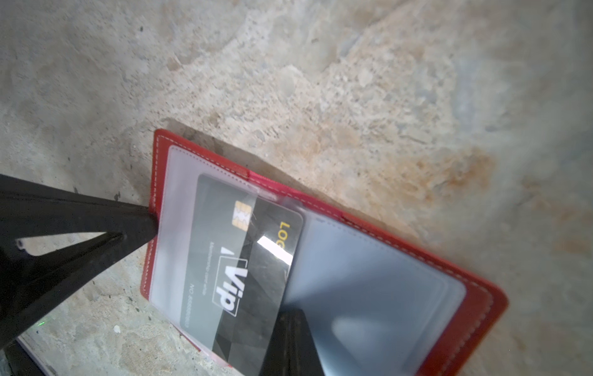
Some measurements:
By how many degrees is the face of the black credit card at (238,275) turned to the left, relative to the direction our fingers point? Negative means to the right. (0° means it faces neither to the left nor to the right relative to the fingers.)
24

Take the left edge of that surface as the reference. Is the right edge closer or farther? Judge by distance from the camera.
closer

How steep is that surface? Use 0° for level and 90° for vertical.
3 deg

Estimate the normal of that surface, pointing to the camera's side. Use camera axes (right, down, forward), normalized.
(-0.35, 0.07, -0.93)

